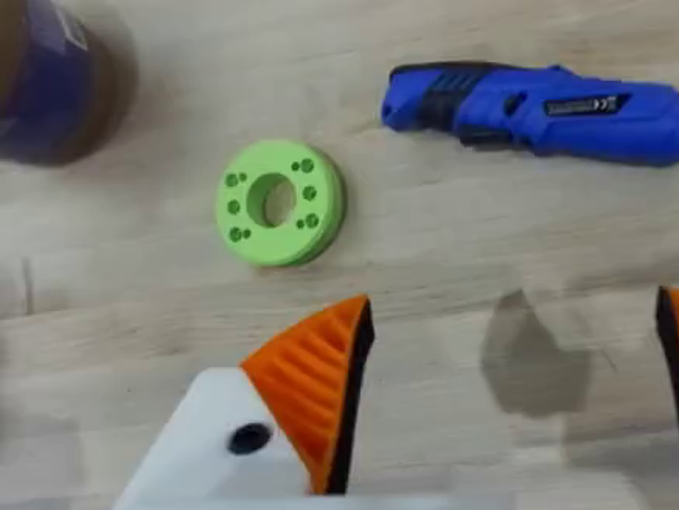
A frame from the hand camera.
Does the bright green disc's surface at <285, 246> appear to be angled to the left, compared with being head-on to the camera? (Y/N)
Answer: Y
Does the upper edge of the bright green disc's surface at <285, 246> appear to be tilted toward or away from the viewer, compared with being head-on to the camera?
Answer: away
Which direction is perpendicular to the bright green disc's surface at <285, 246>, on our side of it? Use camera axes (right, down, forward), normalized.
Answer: (-0.45, -0.12, -0.89)
